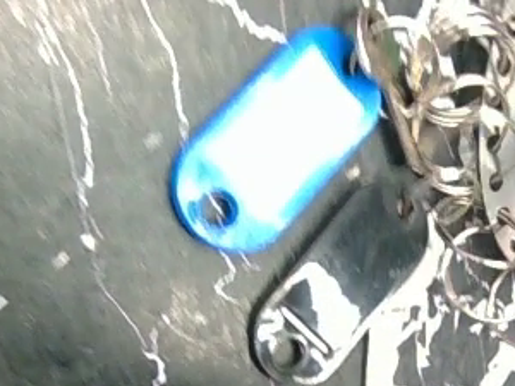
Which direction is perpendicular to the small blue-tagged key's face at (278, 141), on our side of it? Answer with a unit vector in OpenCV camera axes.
x=0.41, y=-0.06, z=-0.91
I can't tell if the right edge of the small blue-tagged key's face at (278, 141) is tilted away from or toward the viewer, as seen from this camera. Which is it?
Away from the viewer
